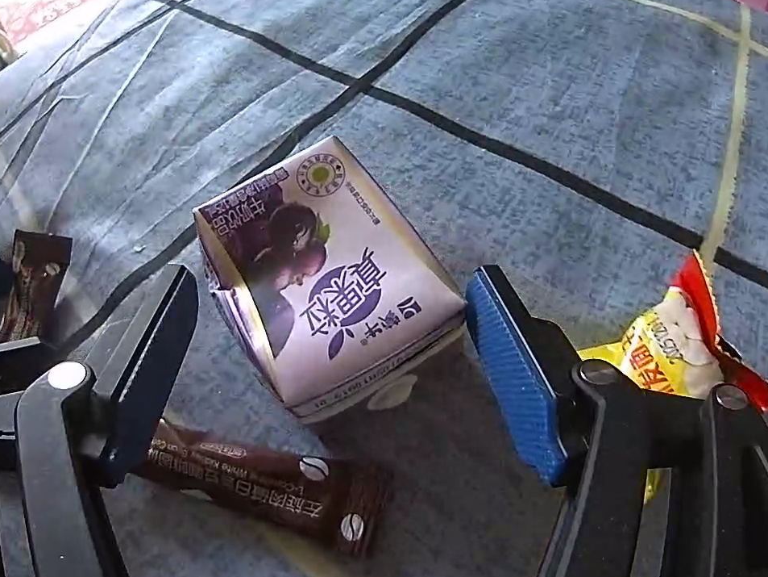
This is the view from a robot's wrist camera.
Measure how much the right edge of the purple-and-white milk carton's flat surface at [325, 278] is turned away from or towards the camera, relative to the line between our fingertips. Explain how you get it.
Normal (right, down, forward): x=-0.07, y=-0.43, z=-0.90
Line between the fingertips: x=0.99, y=-0.01, z=0.11
Result: 10 degrees towards the camera
